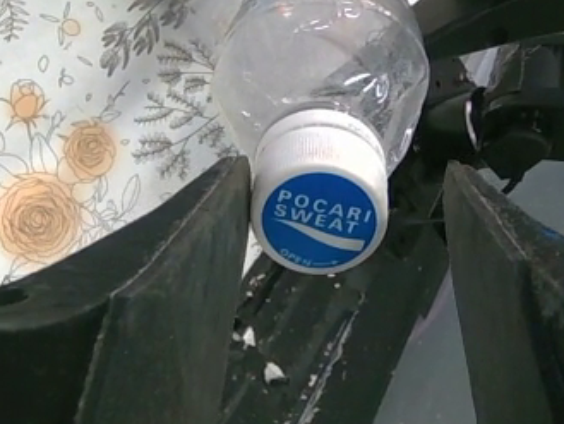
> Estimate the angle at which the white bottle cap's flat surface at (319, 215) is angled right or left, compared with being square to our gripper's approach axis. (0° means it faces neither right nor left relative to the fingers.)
0 deg
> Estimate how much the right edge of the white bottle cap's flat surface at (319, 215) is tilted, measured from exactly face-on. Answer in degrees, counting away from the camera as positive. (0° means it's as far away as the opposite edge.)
-3
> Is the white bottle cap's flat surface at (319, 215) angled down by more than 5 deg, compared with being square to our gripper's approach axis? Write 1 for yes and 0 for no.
0
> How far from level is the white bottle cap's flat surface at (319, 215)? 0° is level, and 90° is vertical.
60 deg
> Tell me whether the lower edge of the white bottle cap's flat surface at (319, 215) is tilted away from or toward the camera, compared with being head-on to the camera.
away
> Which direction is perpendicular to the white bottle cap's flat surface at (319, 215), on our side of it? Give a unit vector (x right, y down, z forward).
x=-0.09, y=0.54, z=-0.84
